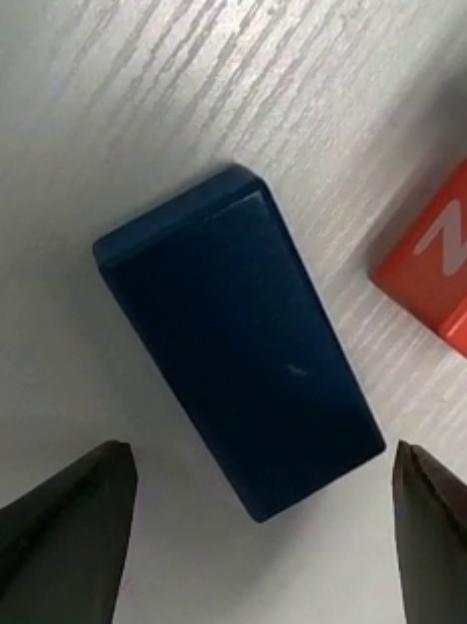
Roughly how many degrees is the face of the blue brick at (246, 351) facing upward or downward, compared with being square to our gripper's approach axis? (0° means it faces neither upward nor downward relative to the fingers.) Upward by 27°
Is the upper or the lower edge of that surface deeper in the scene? The lower edge
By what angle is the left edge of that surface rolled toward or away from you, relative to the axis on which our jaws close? Toward me by 18°
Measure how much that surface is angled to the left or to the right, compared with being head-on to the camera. To the right by 16°
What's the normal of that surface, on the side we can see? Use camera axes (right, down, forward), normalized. [0.24, 0.32, -0.92]
